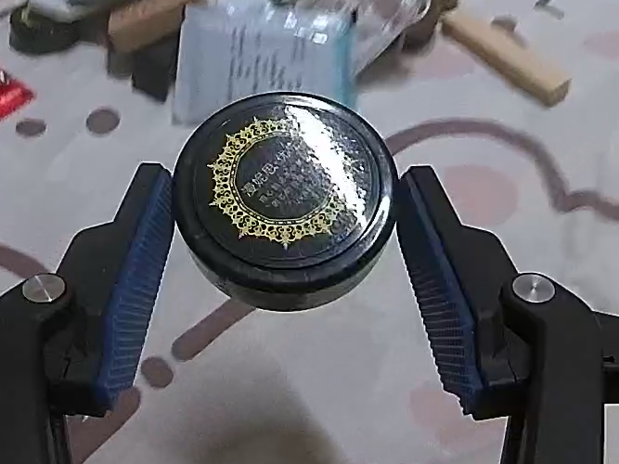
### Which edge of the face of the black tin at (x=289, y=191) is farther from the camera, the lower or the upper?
upper

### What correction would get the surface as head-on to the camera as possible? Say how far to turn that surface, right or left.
0°

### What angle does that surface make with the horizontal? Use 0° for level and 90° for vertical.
8°

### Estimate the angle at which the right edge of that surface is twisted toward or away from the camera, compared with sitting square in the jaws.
0°

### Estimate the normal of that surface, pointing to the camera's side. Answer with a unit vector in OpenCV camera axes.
x=0.03, y=-0.42, z=-0.91

